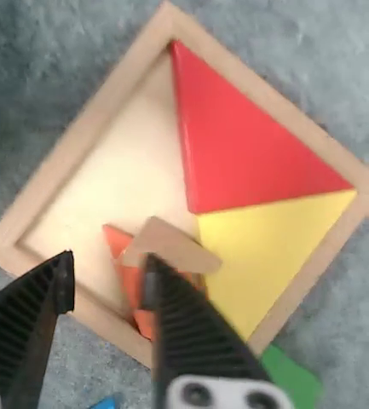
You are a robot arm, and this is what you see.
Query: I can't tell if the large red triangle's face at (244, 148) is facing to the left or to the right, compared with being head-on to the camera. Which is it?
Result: Right
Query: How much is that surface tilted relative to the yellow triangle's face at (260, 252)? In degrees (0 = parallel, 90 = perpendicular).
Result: 1 degree
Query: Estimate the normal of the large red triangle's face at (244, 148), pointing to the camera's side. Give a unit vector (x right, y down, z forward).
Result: x=0.28, y=0.08, z=-0.96
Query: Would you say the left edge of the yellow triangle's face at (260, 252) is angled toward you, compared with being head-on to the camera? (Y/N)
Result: Y
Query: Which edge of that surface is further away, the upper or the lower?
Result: Lower
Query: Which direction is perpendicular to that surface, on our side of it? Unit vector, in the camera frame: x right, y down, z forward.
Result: x=0.29, y=0.07, z=-0.95
